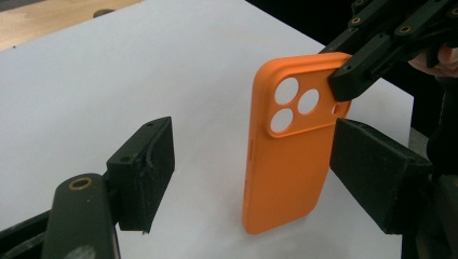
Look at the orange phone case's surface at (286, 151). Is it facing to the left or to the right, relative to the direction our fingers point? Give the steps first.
Normal (right, down, forward): [0.38, 0.51, -0.77]
Fingers: [0.00, -0.30, 0.95]
Result: right
